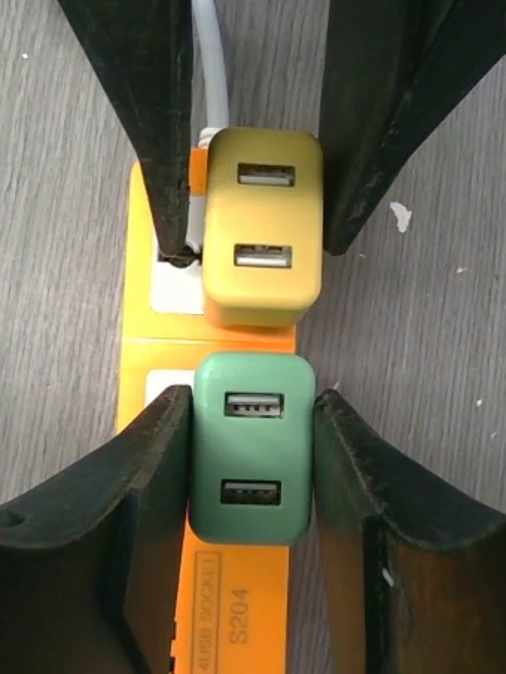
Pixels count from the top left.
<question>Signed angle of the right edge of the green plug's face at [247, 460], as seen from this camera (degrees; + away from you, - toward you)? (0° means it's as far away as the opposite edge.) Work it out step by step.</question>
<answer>Normal (right, down, forward): x=0.03, y=-0.02, z=-1.00
Result: 2</answer>
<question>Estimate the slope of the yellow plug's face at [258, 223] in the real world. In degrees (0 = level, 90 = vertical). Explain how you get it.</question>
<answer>Normal (right, down, forward): x=0.05, y=-0.07, z=-1.00
Up: x=0.06, y=-0.06, z=-1.00
Result: 1°</answer>
